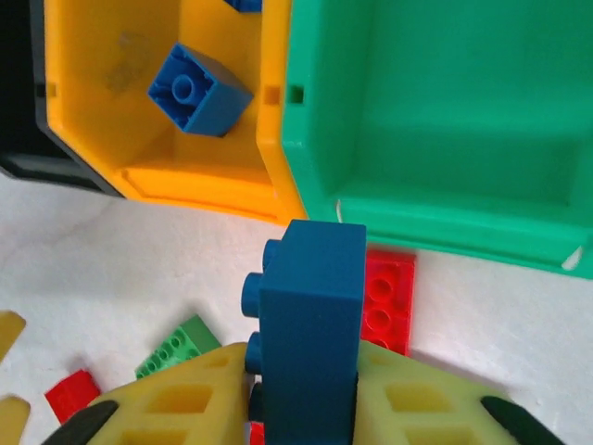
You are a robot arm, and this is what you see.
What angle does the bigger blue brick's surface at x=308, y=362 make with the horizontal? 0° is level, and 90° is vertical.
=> 20 degrees
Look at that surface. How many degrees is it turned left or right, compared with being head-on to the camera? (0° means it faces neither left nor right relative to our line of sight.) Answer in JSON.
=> {"direction": "left", "degrees": 10}
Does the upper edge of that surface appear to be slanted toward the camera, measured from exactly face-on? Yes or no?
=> yes
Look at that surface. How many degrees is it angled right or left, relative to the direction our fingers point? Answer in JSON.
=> {"direction": "left", "degrees": 8}
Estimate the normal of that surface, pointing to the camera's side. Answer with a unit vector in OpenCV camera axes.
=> x=-0.14, y=0.41, z=-0.90
